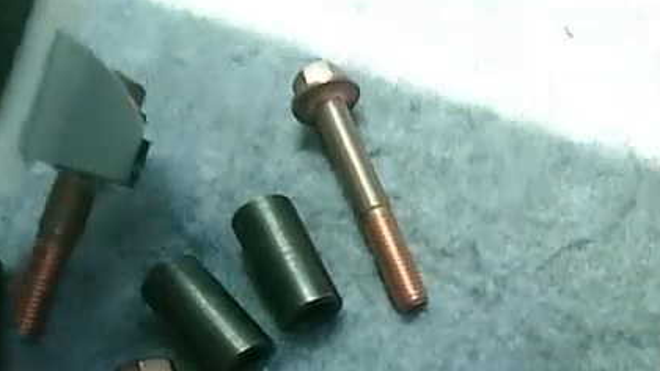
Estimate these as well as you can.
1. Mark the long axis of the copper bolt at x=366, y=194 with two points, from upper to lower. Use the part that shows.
x=308, y=63 and x=418, y=311
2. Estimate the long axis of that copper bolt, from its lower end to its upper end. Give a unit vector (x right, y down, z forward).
[-0.35, -0.84, 0.42]
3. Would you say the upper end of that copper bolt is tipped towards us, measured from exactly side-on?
nope
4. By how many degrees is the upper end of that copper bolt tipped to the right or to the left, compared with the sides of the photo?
left by 24 deg
